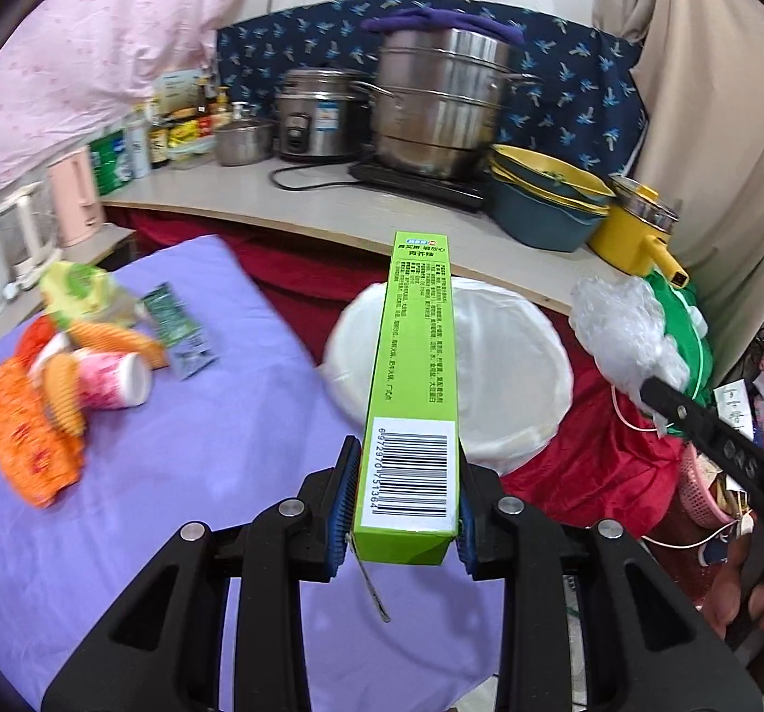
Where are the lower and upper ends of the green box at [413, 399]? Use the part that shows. [401, 564] and [422, 232]
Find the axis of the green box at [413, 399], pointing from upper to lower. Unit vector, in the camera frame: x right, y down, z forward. [-0.11, 0.75, -0.65]
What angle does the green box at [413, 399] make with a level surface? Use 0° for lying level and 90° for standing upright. 5 deg
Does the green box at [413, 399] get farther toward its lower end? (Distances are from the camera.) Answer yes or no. no
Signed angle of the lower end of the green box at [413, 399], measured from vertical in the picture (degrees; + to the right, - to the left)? -4
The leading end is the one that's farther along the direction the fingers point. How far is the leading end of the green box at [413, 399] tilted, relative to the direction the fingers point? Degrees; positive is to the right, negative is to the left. 6
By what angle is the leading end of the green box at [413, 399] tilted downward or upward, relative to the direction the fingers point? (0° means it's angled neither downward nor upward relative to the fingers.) up by 34 deg
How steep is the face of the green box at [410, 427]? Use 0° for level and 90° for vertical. 10 deg
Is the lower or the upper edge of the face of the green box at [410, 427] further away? upper
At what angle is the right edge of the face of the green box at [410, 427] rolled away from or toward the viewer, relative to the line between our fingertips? toward by 1 deg
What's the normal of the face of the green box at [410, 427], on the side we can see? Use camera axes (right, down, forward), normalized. [-0.04, -0.65, -0.76]
